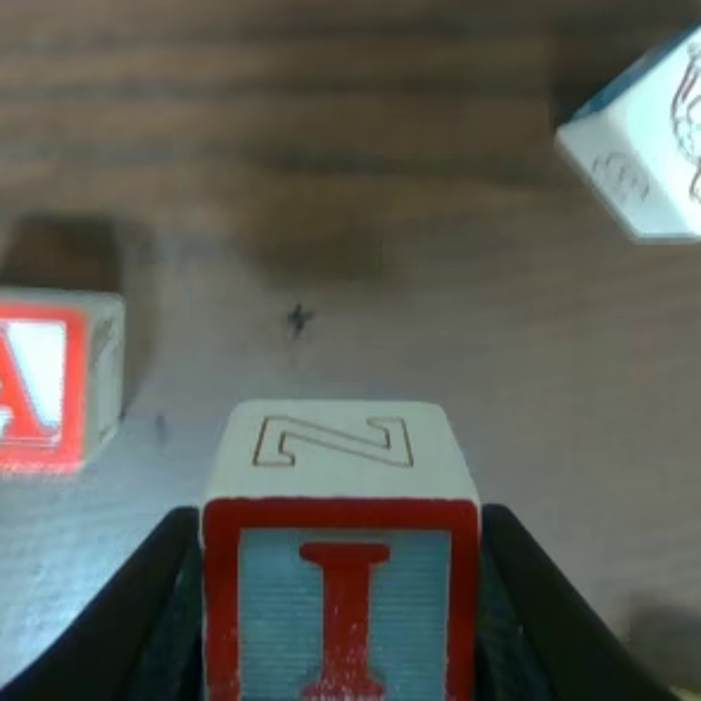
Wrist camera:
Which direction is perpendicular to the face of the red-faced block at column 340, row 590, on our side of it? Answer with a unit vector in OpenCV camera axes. x=0.04, y=0.13, z=-0.99
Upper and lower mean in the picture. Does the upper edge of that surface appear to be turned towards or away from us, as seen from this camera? towards
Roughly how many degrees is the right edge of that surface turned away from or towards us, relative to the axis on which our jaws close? away by 1°
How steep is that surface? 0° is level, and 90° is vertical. 2°
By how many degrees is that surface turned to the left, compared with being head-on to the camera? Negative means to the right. -2
